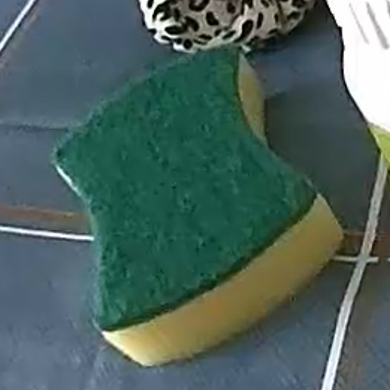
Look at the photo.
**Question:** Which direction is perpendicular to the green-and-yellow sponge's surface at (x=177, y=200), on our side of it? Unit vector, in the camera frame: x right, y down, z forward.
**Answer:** x=-0.43, y=-0.60, z=-0.68

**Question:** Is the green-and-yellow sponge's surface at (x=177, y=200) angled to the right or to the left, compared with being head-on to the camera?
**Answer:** left

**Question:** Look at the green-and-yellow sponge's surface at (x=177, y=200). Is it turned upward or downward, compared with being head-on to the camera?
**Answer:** up

